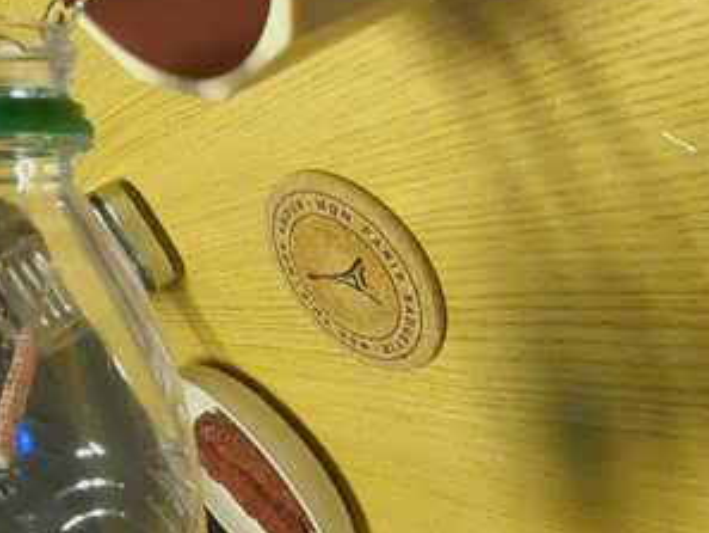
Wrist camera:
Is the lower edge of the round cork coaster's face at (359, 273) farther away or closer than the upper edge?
Farther away.
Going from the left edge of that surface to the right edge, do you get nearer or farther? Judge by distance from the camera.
Nearer.
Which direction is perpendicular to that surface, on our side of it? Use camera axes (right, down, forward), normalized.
x=-0.70, y=0.46, z=-0.54
